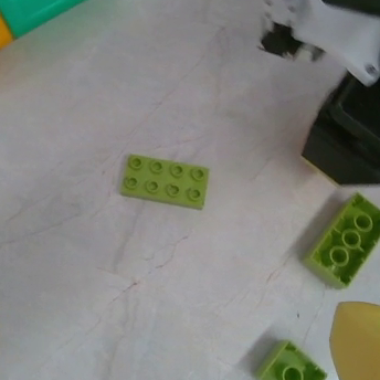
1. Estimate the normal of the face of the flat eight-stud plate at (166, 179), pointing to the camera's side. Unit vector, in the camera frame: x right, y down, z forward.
x=0.06, y=-0.28, z=-0.96
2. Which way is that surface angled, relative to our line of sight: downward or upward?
upward
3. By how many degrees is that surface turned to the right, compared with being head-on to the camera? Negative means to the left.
1
